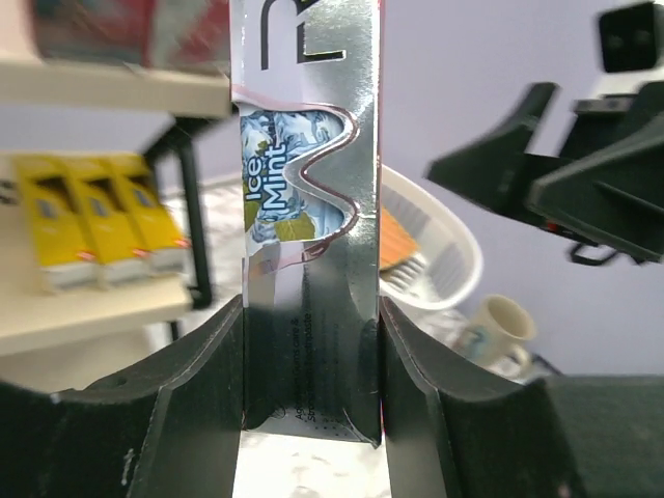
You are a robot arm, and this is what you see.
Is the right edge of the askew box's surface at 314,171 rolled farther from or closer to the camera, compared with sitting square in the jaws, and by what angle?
closer by 13 degrees
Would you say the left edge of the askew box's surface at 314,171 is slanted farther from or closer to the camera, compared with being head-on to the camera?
farther
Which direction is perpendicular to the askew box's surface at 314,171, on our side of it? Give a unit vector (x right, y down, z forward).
[-0.23, 0.02, -0.97]
